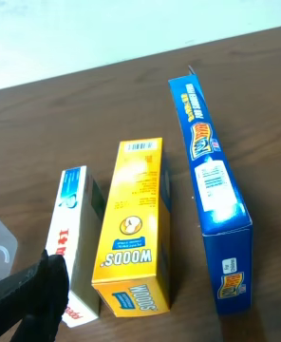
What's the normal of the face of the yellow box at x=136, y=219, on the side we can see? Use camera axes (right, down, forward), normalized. [-0.26, -0.70, -0.66]
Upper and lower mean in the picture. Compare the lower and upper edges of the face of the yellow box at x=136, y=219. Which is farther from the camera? upper
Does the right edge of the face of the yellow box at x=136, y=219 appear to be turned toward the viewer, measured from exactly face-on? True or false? true
